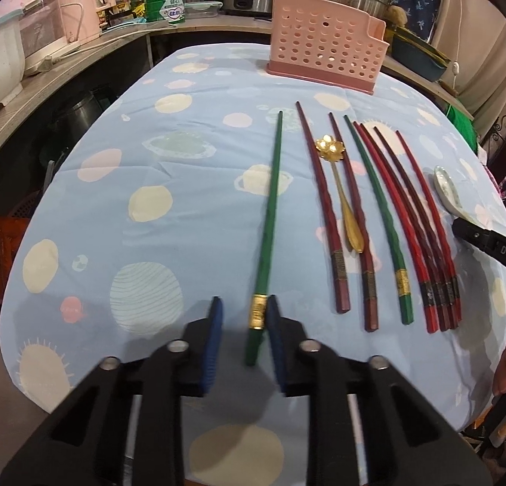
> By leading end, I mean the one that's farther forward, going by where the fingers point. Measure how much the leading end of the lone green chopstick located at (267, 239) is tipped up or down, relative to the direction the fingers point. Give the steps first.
Ends: upper (280, 111); lower (249, 366)
Axis, lower to upper (right, down, forward): [0.13, -0.87, 0.47]
Fingers: [-0.05, -0.27, 0.96]
Result: 47° up
